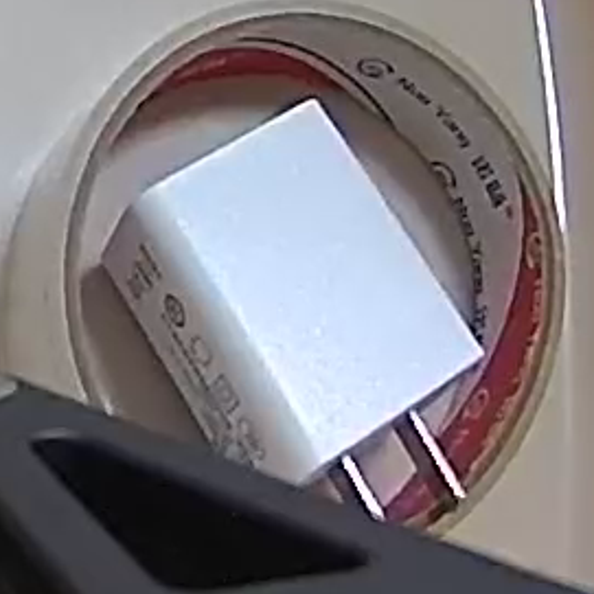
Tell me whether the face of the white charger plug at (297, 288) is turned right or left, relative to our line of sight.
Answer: Right
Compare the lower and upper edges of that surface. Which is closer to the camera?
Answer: Lower
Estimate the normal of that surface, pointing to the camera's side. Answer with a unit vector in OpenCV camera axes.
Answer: [0.36, -0.37, -0.86]
